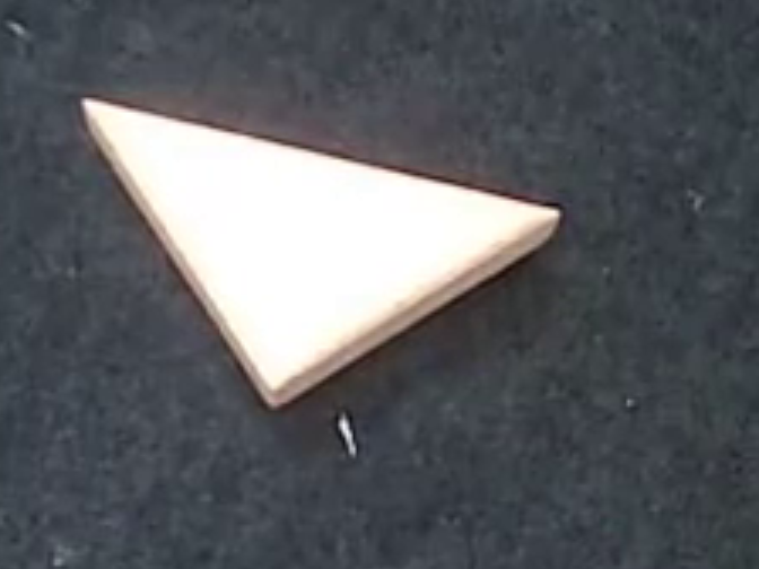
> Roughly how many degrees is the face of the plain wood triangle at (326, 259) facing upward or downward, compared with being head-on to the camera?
up by 23 degrees
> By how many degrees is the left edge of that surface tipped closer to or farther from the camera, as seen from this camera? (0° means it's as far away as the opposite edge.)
closer by 1 degree
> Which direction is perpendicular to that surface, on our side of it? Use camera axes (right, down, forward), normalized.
(0.05, -0.37, -0.93)
